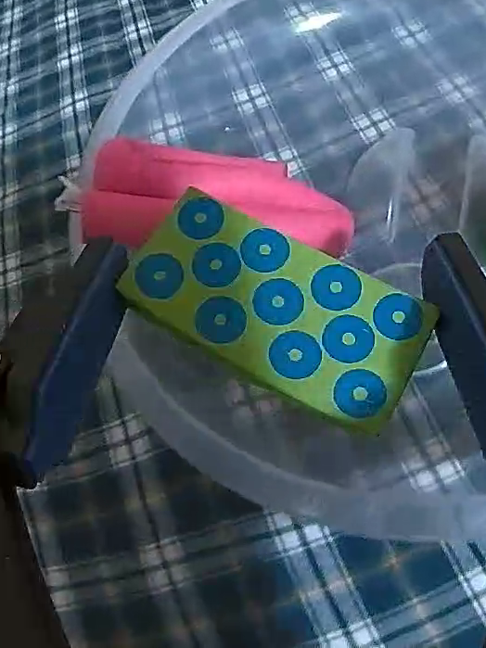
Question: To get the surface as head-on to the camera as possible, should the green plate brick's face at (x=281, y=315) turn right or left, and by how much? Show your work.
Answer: Normal (right, down, forward): (-0.08, -0.28, -0.96)
Result: Turn it right by 1°.

